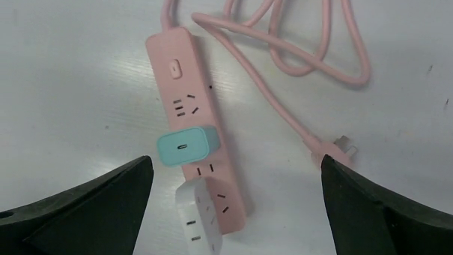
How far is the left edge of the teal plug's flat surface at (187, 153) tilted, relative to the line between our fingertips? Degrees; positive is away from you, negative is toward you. 8
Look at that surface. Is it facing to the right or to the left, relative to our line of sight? left
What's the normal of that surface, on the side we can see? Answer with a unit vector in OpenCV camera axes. [-0.21, 0.07, -0.97]
